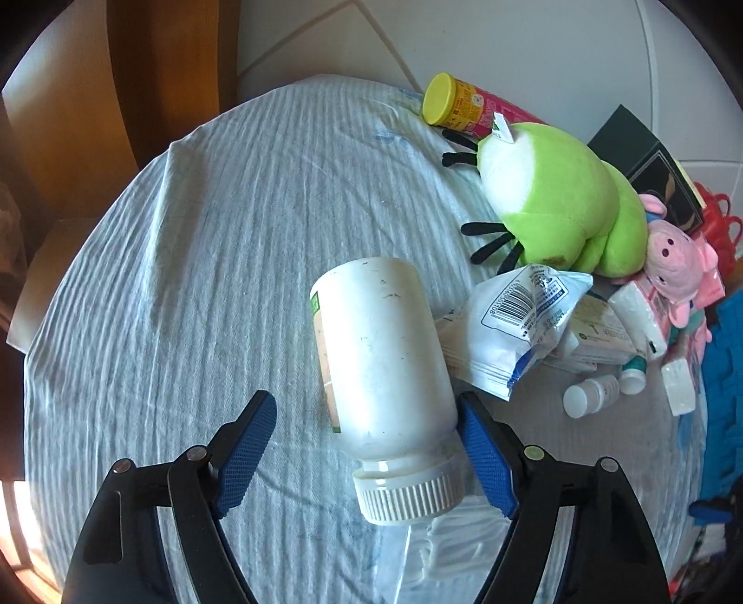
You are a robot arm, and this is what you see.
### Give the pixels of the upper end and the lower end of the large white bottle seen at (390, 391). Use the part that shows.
(357, 259) and (423, 521)

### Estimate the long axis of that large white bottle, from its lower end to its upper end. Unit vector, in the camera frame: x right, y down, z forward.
(-0.24, -0.93, 0.27)

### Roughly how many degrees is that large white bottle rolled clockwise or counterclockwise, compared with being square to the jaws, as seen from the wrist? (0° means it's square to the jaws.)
CCW by 16 degrees

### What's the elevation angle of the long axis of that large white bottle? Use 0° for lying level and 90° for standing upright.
6 degrees

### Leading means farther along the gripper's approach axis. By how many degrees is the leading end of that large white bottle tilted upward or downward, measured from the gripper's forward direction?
Up by 61 degrees

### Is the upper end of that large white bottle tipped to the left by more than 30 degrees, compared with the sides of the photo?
Nope

